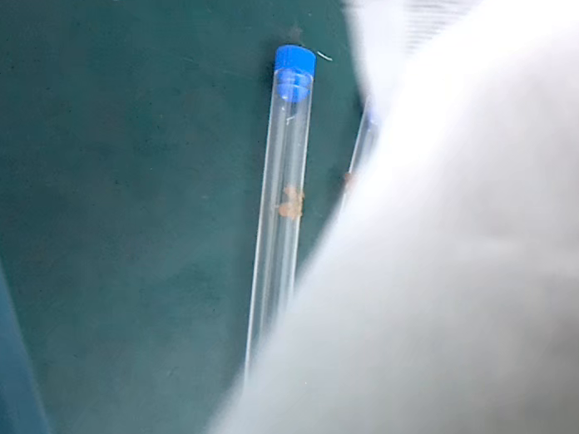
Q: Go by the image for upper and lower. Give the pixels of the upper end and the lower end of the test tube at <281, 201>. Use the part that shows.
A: <298, 45> and <263, 364>
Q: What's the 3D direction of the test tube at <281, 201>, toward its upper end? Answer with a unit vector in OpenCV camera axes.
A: x=0.08, y=-0.98, z=0.17
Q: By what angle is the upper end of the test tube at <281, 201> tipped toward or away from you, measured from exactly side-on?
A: away by 11 degrees
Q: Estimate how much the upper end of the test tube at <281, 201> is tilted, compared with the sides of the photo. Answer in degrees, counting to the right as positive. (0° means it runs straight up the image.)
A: 6
